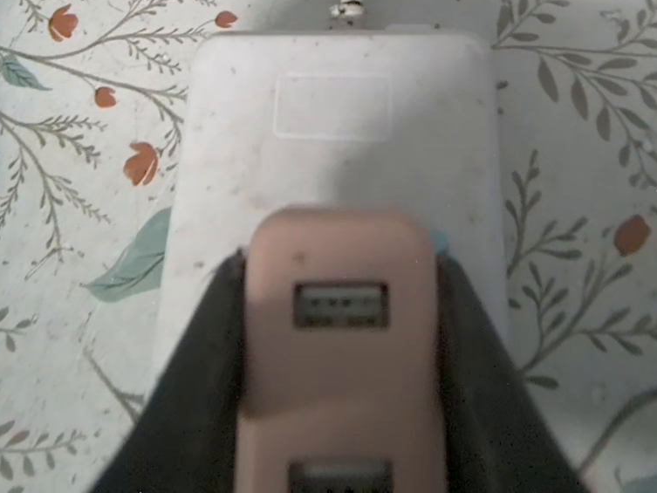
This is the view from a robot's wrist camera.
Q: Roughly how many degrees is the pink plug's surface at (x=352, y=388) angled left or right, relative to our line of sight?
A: left by 2°
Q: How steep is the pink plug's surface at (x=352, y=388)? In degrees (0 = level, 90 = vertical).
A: 9°
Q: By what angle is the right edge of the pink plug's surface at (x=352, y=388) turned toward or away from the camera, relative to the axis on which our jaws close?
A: toward by 3°
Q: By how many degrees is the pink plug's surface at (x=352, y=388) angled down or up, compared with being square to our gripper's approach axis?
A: up by 45°
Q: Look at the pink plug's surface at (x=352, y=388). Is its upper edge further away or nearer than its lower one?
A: nearer
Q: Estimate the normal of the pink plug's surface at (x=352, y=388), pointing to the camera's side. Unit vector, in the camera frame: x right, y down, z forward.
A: x=-0.08, y=0.12, z=-0.99
